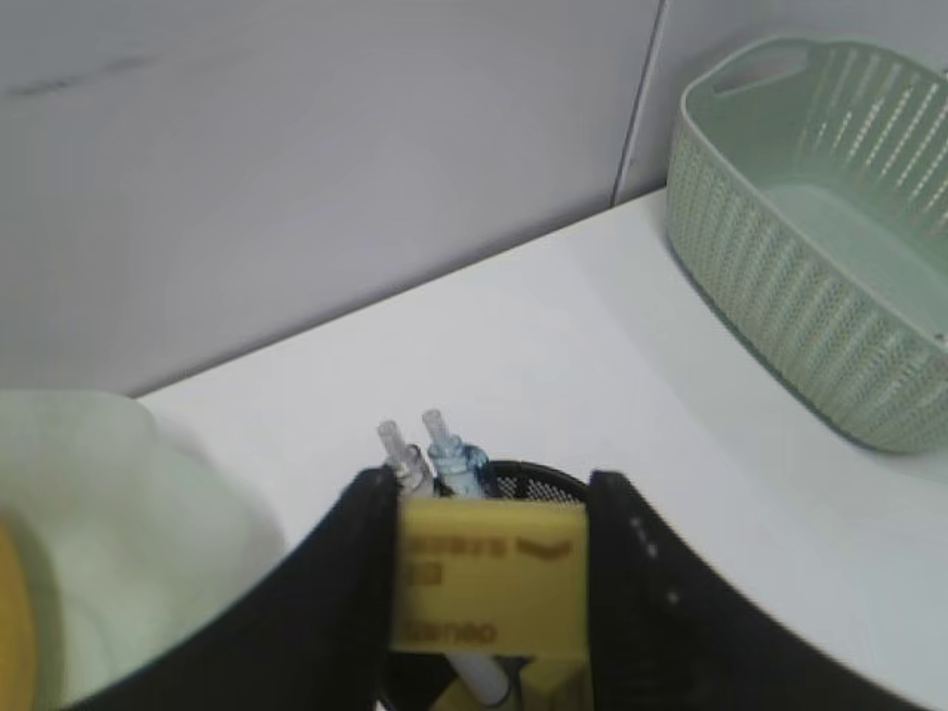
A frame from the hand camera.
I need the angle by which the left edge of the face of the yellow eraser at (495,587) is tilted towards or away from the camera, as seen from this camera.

2° away from the camera

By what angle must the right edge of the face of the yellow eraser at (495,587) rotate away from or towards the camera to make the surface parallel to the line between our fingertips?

turn it 4° away from the camera

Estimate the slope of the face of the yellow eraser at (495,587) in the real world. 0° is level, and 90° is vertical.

35°

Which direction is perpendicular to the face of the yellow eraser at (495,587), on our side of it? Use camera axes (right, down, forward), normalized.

[-0.07, -0.02, -1.00]

